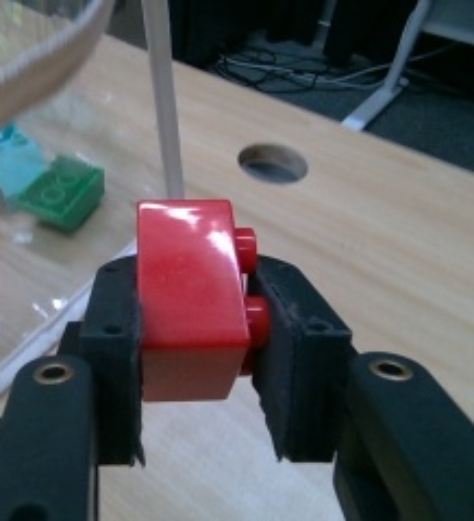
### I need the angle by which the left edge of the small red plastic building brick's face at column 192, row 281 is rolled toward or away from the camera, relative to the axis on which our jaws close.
away by 1 degree

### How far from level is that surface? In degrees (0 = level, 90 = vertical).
10 degrees

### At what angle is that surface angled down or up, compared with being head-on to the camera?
up by 31 degrees

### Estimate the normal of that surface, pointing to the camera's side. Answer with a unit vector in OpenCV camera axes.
[0.14, -0.55, -0.82]

